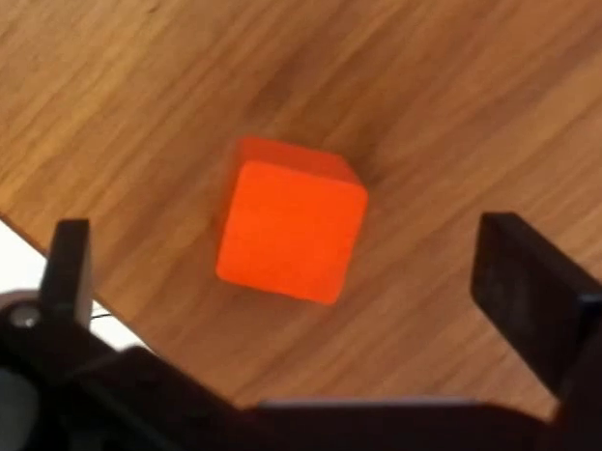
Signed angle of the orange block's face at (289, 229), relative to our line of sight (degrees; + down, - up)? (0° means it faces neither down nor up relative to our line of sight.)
25
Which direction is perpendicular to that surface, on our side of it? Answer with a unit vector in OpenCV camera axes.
[0.10, 0.42, -0.90]
